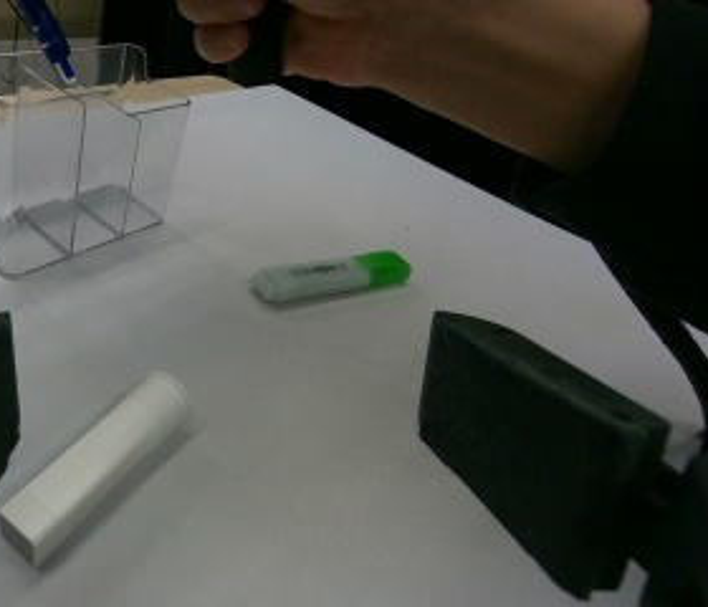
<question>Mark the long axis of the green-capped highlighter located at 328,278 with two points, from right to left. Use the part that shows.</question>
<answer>410,265 and 251,291</answer>
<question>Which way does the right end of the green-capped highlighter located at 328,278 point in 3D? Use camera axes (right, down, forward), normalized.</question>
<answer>[0.72, -0.15, 0.68]</answer>
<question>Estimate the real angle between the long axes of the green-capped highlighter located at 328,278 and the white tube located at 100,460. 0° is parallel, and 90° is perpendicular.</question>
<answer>27°</answer>
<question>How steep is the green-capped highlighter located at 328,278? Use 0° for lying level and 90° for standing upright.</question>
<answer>0°</answer>
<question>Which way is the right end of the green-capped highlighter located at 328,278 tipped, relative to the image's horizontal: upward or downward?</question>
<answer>Up</answer>
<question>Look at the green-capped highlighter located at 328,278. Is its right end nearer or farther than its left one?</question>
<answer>Farther</answer>
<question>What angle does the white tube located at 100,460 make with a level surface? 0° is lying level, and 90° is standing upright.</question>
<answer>2°</answer>
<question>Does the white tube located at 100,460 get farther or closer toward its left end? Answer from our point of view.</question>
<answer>Closer</answer>
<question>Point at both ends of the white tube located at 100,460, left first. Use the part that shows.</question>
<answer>10,542 and 181,386</answer>
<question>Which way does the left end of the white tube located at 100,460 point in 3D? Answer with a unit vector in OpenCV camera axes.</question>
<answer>[-0.38, 0.45, -0.81]</answer>
